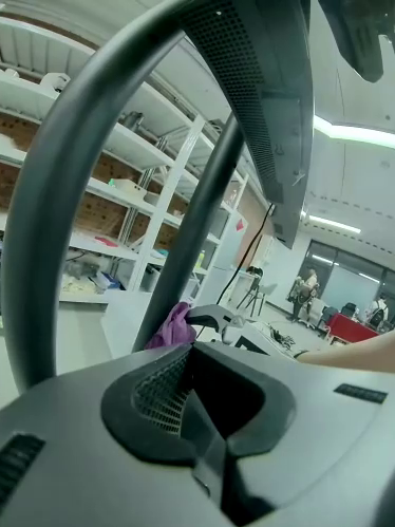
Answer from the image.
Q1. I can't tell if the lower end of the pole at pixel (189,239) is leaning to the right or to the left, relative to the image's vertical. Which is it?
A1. left

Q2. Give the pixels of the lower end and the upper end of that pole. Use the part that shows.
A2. (140,353) and (245,119)

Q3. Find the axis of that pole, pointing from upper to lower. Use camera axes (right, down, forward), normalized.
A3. [-0.41, 0.91, 0.09]

